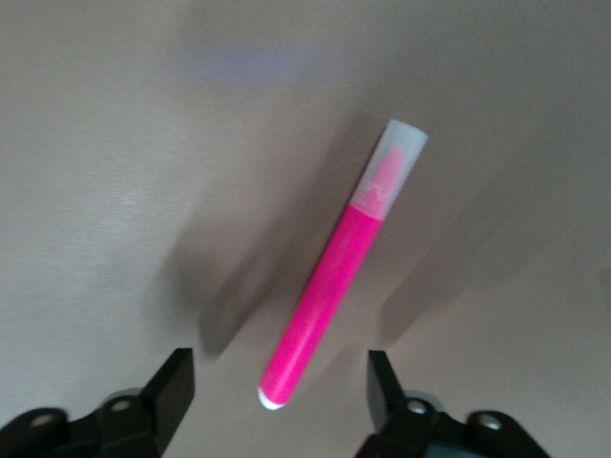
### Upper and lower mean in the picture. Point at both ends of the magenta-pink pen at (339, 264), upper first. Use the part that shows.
(411, 125) and (265, 407)

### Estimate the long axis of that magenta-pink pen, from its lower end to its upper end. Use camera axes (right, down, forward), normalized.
[0.42, -0.88, -0.22]

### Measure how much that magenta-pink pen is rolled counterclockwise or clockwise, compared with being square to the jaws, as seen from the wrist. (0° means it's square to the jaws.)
Clockwise by 26°.

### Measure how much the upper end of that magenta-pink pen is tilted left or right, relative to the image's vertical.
Right by 27°.

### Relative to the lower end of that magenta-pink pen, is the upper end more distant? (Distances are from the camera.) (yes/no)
No.

